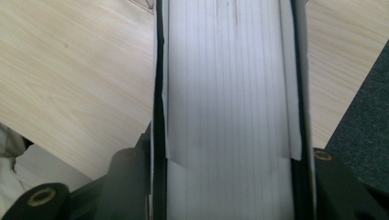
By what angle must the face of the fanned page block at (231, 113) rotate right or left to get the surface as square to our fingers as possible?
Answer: Turn it right by 1°
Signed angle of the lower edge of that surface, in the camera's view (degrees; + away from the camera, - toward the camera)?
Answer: -3
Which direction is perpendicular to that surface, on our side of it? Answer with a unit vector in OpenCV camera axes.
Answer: x=-0.01, y=-0.07, z=-1.00
